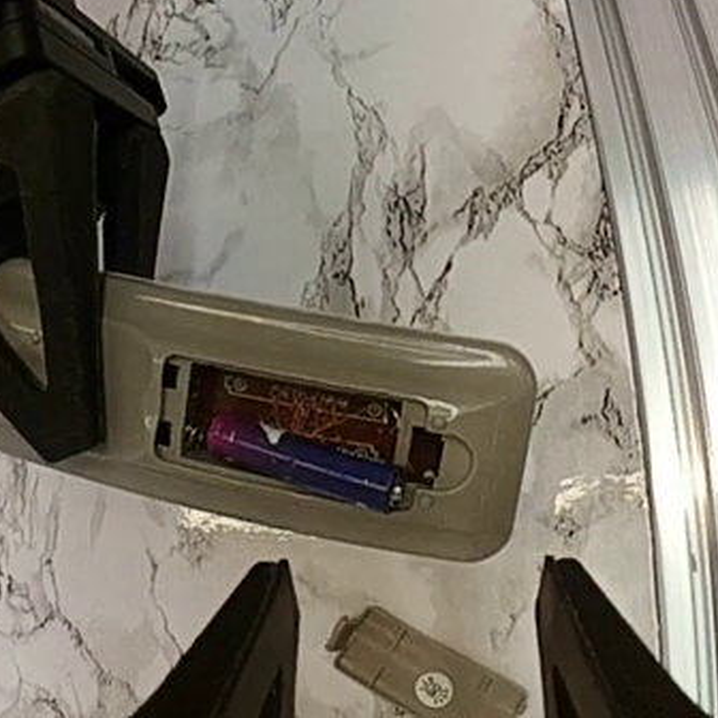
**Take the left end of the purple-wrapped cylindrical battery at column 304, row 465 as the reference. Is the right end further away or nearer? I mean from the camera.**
Nearer

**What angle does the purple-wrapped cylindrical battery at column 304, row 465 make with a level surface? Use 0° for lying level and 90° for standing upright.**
12 deg

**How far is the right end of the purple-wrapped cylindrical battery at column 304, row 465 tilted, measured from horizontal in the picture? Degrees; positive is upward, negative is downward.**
-18

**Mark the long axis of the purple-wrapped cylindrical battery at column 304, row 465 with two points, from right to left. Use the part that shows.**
column 402, row 495 and column 208, row 432

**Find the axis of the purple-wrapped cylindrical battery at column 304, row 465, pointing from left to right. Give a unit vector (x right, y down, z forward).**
[0.95, 0.27, -0.17]

